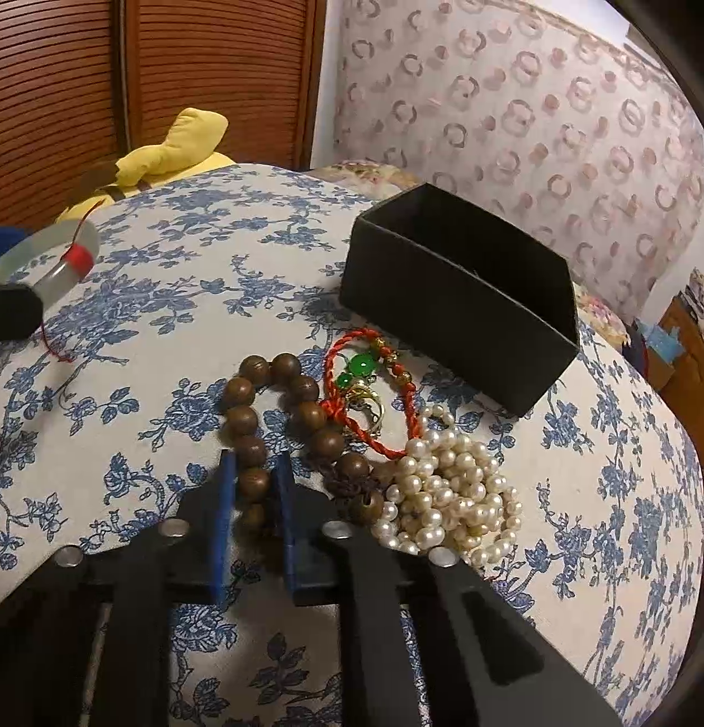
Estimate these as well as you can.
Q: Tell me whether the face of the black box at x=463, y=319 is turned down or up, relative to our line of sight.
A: down
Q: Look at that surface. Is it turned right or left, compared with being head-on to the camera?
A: left
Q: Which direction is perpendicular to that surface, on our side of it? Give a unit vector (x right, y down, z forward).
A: x=-0.50, y=0.56, z=-0.66
